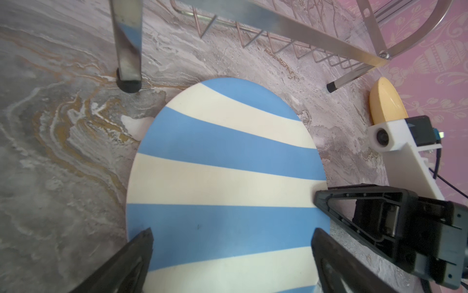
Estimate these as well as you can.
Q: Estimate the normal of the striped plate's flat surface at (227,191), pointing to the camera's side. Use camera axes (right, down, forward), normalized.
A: (0.51, -0.22, -0.83)
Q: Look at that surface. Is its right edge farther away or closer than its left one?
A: Farther away.
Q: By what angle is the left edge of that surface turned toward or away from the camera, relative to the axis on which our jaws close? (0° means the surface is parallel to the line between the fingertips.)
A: 29 deg toward.
